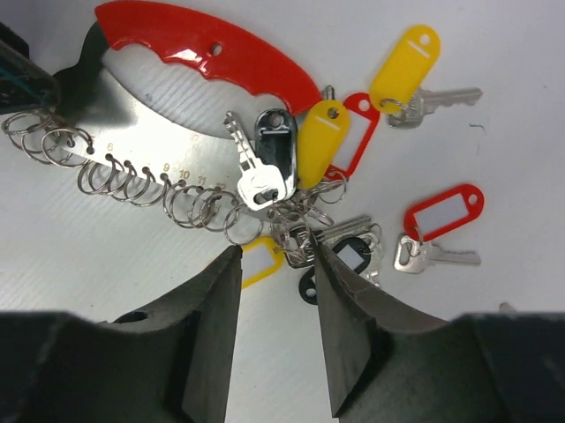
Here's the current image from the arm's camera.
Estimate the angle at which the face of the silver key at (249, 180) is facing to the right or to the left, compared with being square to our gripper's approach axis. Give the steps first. Normal (right, down, forward): [-0.14, 0.14, -0.98]
Fingers: [0.00, -0.77, 0.63]
Result: 12° to the left
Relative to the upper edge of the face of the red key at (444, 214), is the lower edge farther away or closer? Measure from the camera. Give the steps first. Normal (right, down, forward): [0.06, 0.12, -0.99]
Result: farther away
